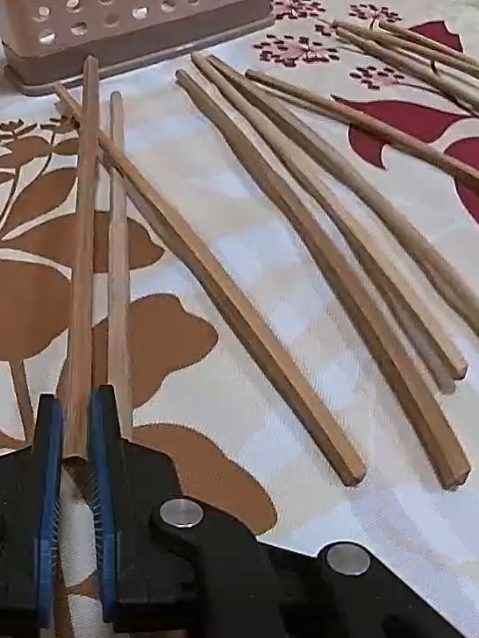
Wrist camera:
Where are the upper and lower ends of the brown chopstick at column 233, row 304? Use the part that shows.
column 97, row 133 and column 358, row 482
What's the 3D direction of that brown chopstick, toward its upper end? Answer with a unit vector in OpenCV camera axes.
(-0.51, -0.69, 0.51)
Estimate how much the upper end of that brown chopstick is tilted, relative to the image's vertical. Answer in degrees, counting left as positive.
37
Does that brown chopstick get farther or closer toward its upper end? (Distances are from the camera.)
farther
